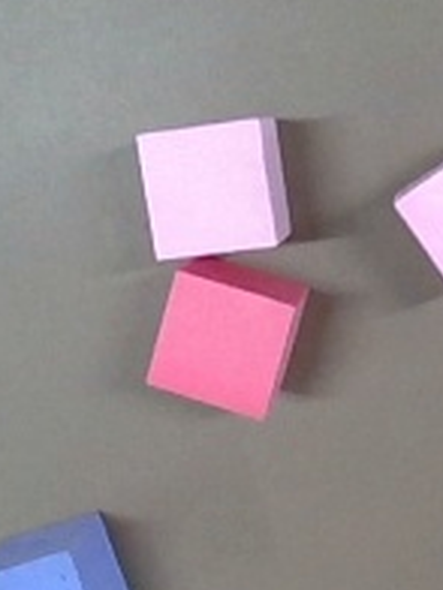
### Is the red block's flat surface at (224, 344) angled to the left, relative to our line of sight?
yes

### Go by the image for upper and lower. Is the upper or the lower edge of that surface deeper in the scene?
lower

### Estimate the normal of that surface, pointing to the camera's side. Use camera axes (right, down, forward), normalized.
x=-0.18, y=0.14, z=-0.97

